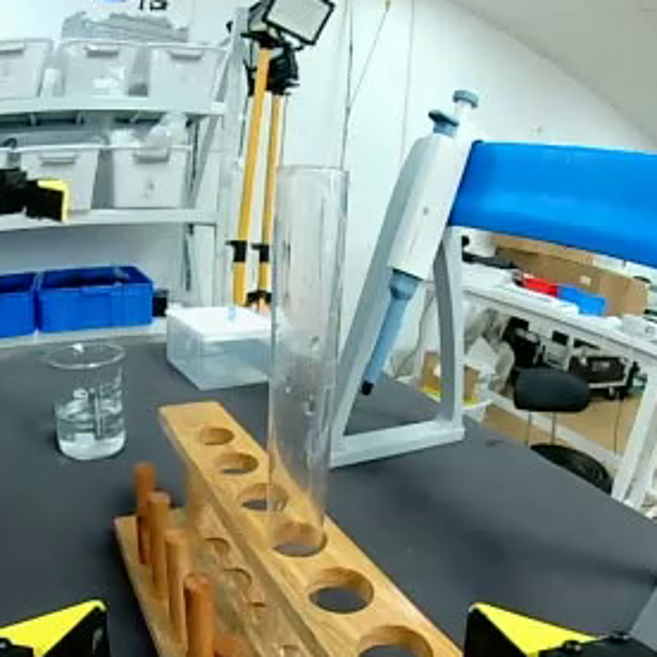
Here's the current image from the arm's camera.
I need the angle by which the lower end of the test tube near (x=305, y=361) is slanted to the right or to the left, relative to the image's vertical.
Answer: 2 degrees to the left
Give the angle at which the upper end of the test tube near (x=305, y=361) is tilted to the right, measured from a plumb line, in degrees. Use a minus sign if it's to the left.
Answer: -3
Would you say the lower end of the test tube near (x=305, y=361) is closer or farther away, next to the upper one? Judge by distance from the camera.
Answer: Farther away
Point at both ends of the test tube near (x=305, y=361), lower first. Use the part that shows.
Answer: (x=298, y=555) and (x=311, y=167)
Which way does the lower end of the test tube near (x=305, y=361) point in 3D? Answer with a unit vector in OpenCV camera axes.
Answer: [-0.05, 0.98, 0.21]
